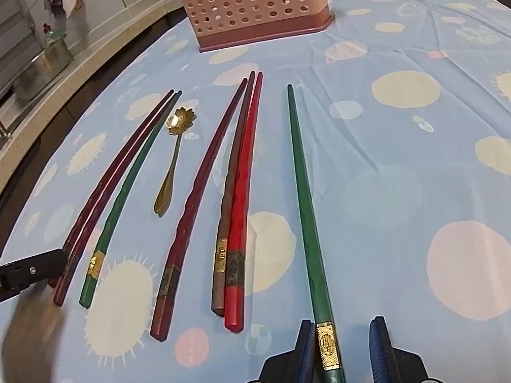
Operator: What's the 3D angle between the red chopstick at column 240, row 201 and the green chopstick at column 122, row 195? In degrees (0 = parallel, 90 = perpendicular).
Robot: 4 degrees.
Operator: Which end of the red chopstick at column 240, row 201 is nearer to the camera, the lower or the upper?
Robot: The lower end.
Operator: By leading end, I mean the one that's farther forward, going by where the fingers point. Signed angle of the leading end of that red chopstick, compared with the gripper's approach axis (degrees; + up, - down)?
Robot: 43
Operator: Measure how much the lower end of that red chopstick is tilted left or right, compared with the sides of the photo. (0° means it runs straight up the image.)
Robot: Left by 6 degrees.
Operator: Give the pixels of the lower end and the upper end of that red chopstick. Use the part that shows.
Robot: column 233, row 332 and column 261, row 72
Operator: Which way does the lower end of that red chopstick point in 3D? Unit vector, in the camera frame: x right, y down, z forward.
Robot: x=-0.05, y=0.72, z=-0.69
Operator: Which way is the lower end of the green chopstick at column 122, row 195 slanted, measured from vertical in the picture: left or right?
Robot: Left.
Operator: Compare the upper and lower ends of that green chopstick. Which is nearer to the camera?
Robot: The lower end.
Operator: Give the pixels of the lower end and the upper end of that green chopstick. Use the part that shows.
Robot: column 83, row 307 and column 181, row 91
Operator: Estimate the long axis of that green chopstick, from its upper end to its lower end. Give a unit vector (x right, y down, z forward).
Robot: x=-0.12, y=0.73, z=-0.67
